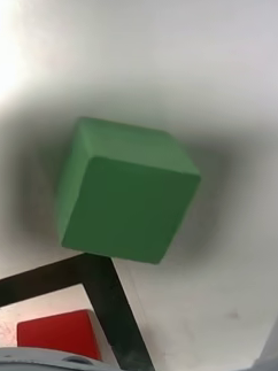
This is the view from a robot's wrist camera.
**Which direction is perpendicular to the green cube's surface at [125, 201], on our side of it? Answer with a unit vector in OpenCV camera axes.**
(0.22, 0.48, -0.85)

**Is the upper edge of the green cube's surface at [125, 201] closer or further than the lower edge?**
Closer.

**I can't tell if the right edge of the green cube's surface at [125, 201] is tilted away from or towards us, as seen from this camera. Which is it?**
Away.

